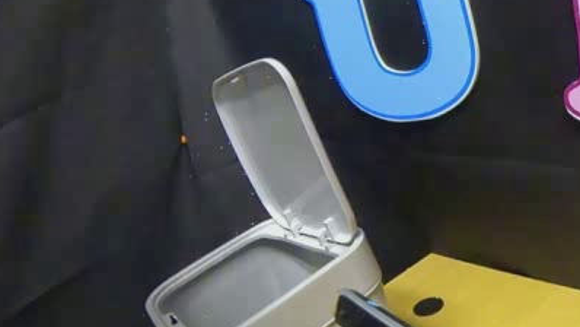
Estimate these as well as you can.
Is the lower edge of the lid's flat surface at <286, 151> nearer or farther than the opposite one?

farther

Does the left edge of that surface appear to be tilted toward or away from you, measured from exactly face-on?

away

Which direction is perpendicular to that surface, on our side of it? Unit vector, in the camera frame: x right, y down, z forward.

x=-0.79, y=0.48, z=-0.38

